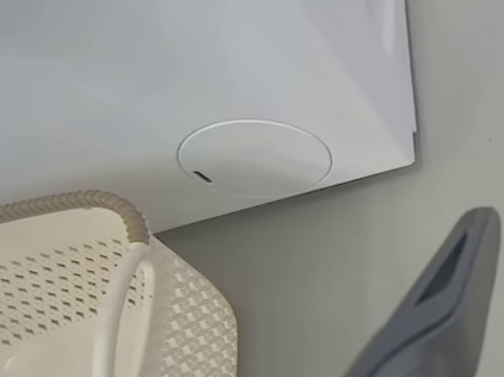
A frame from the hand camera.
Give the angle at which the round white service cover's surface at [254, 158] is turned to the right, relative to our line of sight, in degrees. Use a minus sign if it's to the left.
-4
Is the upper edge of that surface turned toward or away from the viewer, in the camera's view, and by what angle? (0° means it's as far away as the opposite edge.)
toward by 56°
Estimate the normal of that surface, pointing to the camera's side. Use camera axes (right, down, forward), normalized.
x=-0.04, y=0.85, z=-0.52
